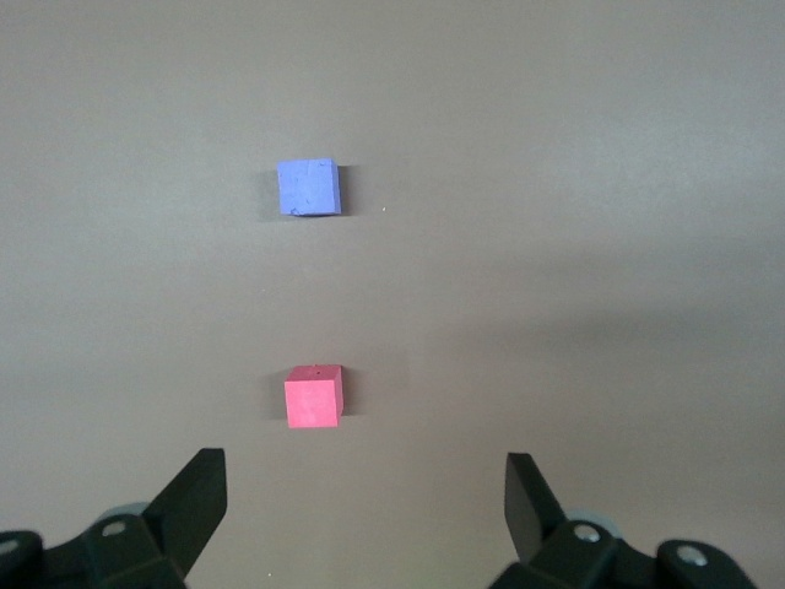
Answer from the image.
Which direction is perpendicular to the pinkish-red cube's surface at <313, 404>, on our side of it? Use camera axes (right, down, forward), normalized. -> [-0.02, 0.14, -0.99]
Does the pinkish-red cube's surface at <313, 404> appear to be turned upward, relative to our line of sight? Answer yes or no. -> no
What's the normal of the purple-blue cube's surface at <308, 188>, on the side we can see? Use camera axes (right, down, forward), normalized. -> [-0.01, 0.12, -0.99]
